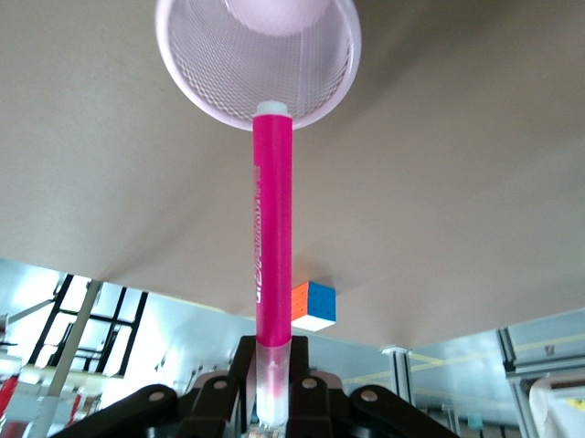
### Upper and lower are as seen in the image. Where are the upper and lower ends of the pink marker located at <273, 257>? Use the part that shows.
<274, 101> and <272, 425>

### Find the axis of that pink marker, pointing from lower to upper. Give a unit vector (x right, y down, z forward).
x=0.02, y=-0.98, z=-0.19

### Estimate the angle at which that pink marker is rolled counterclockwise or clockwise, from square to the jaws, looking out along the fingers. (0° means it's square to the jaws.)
2° clockwise

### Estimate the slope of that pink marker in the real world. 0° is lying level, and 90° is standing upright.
46°

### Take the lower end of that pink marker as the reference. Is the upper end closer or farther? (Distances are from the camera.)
Closer

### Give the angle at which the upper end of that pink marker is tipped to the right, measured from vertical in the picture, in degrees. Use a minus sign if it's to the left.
0

